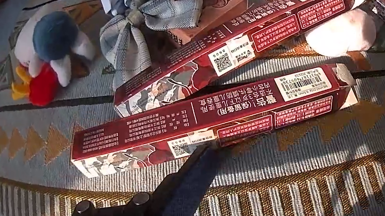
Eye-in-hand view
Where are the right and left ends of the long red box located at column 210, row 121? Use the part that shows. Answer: column 353, row 78 and column 70, row 159
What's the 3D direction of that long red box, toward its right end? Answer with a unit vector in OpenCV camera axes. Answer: x=0.96, y=-0.27, z=-0.09
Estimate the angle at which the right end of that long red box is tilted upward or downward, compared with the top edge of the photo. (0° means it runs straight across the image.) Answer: 16° upward.
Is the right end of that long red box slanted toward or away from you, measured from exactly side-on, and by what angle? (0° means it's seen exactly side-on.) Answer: 3° toward me.
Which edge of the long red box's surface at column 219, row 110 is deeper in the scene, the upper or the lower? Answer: The upper edge.
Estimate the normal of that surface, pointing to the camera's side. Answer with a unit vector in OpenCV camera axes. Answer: x=-0.21, y=-0.48, z=-0.85
